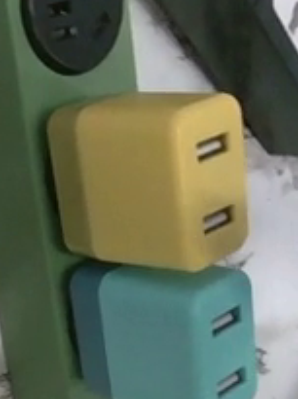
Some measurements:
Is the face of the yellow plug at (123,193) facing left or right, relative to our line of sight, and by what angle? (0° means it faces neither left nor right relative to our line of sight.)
40 degrees left
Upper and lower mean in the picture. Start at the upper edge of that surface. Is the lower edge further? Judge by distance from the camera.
yep
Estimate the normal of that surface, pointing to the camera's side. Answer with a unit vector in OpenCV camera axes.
[-0.61, 0.24, -0.76]
